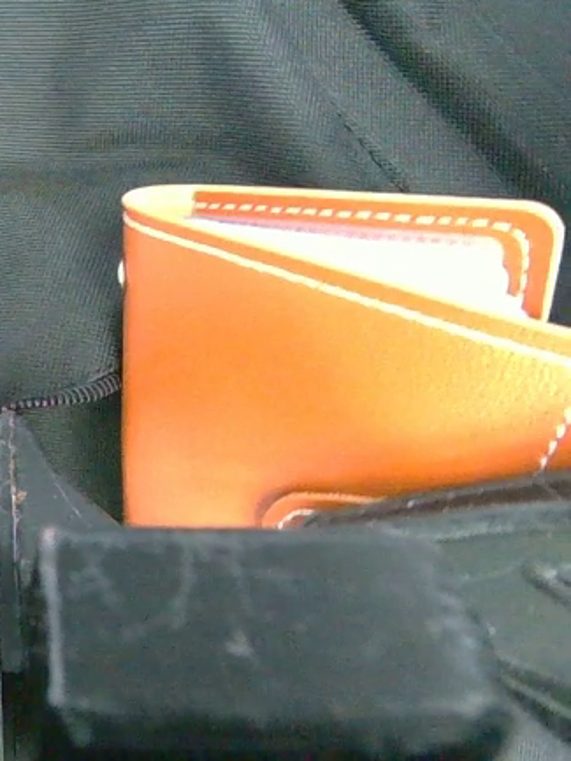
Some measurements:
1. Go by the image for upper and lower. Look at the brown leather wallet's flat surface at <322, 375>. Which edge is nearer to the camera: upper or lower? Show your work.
Normal (right, down, forward): [-0.31, 0.45, -0.84]
Result: the upper edge
